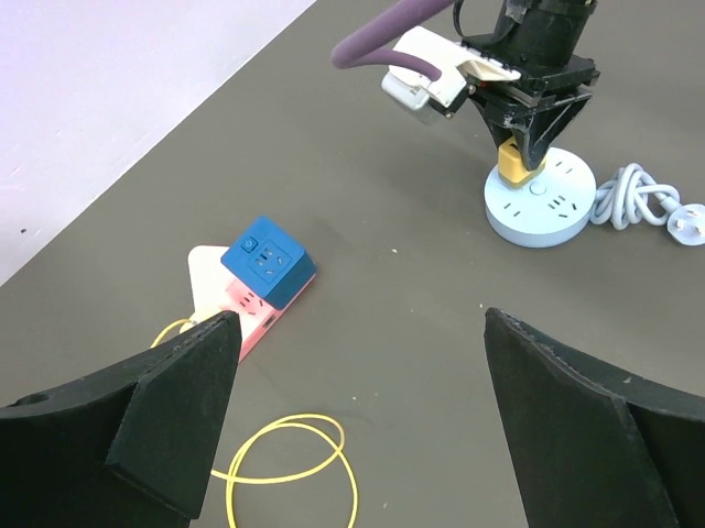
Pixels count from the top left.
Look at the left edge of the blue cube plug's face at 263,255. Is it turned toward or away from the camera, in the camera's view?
away
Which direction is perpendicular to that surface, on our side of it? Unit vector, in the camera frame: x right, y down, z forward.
x=-0.11, y=-0.29, z=-0.95
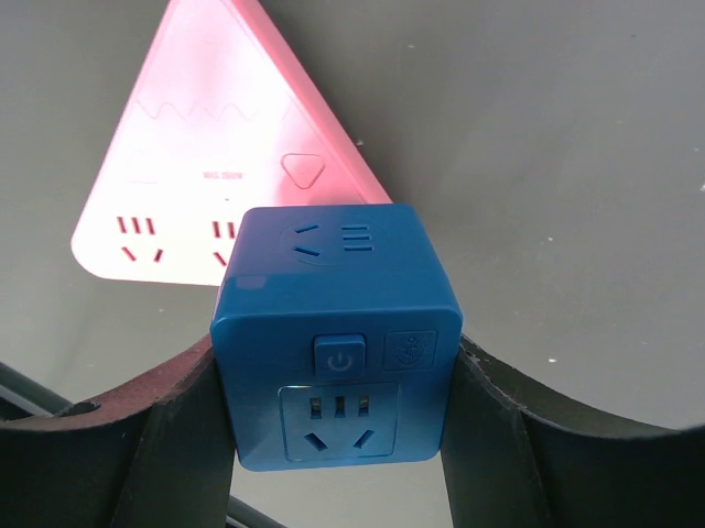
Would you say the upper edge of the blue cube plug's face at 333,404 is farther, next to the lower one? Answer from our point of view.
no
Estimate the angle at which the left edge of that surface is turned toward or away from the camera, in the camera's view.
toward by 3°
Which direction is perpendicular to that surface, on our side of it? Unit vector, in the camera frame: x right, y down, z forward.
x=0.07, y=0.49, z=-0.87
